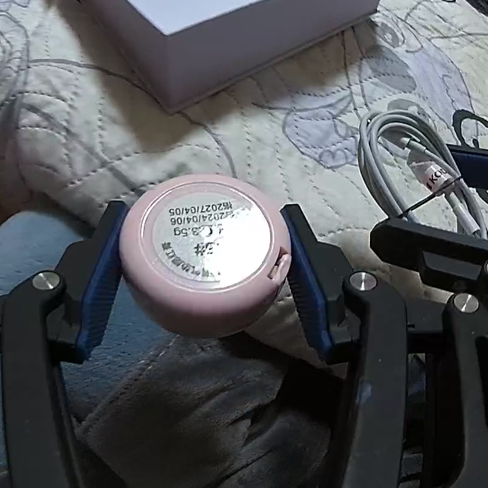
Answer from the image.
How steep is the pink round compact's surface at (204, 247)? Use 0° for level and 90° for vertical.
10°

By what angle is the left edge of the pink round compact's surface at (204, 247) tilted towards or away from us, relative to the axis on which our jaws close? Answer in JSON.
{"direction": "towards", "degrees": 3}

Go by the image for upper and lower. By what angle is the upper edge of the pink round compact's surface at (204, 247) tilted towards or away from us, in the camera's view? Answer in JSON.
{"direction": "away", "degrees": 27}

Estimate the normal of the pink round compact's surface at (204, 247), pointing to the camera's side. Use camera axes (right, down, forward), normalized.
[0.15, -0.46, -0.87]

